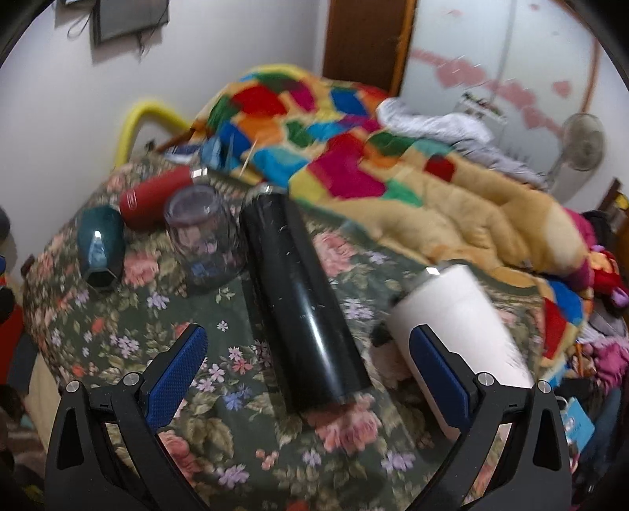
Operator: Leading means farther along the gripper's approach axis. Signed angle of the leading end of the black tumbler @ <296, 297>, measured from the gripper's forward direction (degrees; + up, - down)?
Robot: 42
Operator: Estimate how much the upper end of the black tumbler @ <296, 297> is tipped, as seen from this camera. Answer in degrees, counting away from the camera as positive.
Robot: 30
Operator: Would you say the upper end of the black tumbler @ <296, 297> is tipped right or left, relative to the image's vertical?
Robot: left
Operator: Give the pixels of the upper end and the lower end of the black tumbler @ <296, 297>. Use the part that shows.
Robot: <261, 184> and <333, 408>
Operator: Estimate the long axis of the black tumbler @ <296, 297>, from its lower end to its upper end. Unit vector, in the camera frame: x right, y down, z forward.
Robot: [-0.32, -0.79, 0.52]
